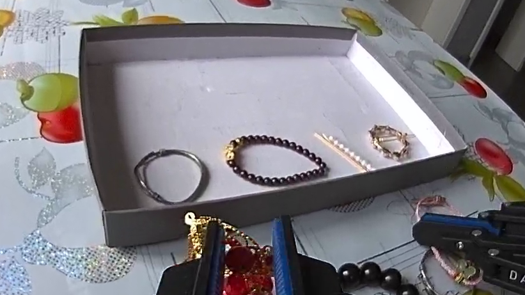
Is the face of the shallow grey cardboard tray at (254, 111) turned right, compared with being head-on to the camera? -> yes
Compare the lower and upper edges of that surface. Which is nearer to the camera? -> lower
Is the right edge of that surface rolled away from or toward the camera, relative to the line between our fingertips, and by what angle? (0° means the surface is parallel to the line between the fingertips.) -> 12 degrees away
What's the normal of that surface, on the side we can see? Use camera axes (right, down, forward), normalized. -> [0.24, -0.70, -0.67]
